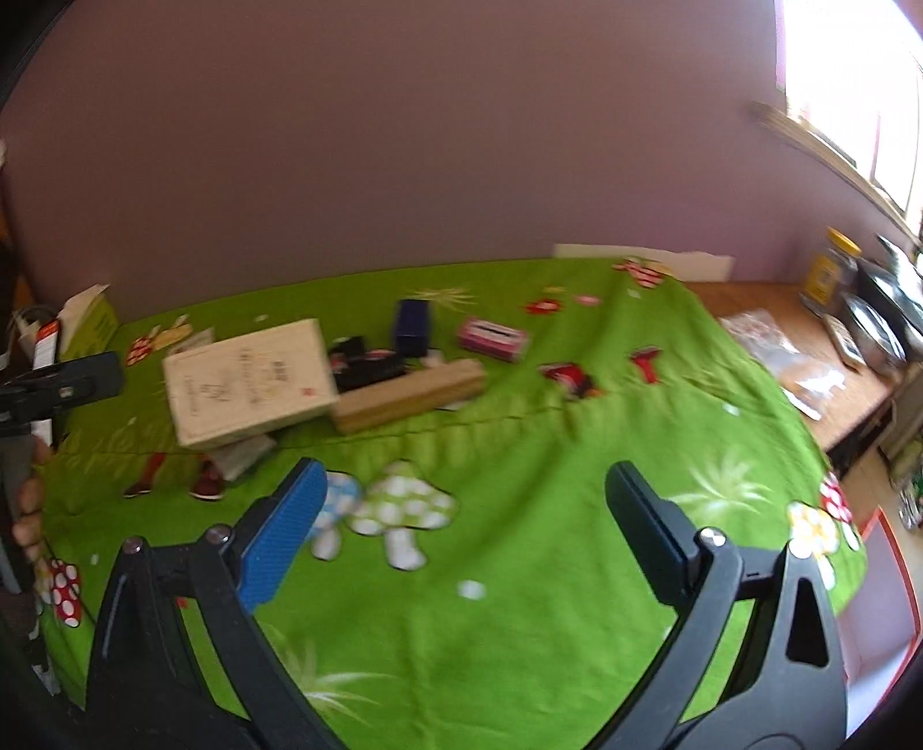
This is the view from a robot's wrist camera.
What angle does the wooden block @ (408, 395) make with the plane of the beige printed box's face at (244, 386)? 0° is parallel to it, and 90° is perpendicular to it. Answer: 14°
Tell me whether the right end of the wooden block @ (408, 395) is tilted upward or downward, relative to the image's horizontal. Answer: Up
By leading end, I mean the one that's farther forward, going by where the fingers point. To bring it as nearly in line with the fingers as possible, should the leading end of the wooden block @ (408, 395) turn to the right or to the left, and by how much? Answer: Turn it 70° left
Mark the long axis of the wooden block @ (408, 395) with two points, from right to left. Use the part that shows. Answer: (485, 371) and (333, 419)
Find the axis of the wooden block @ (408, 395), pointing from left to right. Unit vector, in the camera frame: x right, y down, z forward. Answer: x=0.92, y=-0.29, z=0.25
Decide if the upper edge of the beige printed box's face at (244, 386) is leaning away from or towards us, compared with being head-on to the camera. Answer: Away
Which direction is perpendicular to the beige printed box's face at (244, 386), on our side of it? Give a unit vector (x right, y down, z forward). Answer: x=0.42, y=-0.23, z=-0.88
